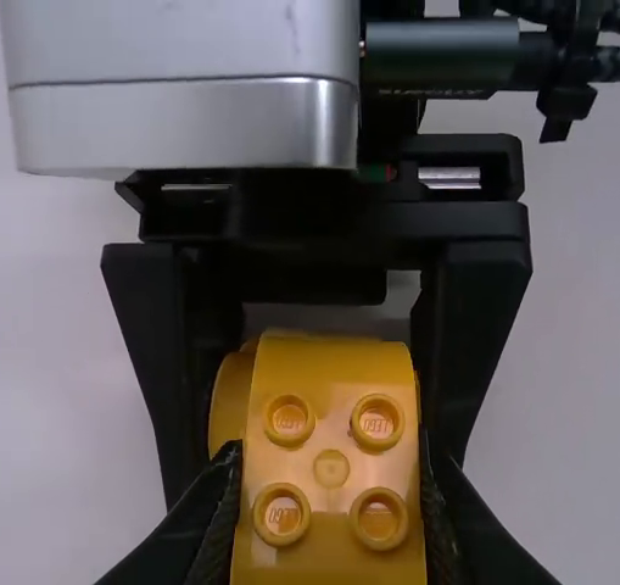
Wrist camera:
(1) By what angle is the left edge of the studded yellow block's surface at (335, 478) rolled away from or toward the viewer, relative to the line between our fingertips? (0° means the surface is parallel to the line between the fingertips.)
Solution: 1 degree away
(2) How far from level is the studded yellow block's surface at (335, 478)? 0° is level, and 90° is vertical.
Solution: 8 degrees
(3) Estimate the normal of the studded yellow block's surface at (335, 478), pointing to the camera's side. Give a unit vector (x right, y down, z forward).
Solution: [-0.04, -0.47, -0.88]
